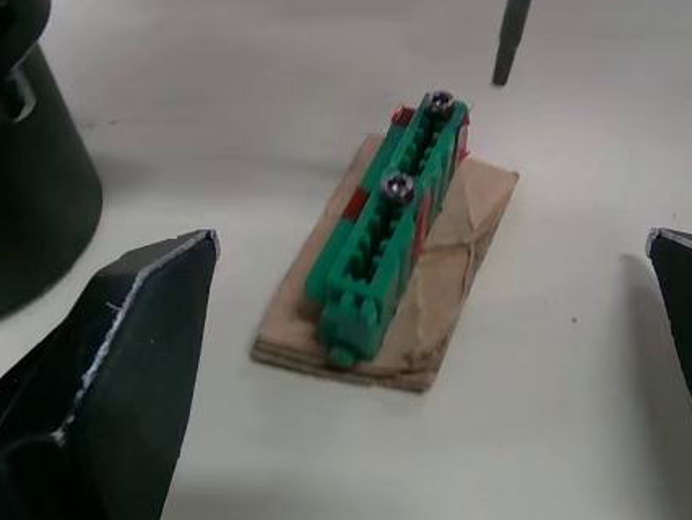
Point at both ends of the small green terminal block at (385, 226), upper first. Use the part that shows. (445, 92) and (325, 361)
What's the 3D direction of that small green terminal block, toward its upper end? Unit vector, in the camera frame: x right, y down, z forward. (0.36, -0.77, 0.53)
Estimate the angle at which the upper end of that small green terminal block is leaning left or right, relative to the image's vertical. 24° right.
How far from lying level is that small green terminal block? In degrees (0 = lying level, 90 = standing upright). 2°.
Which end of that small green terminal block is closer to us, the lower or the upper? Lower.
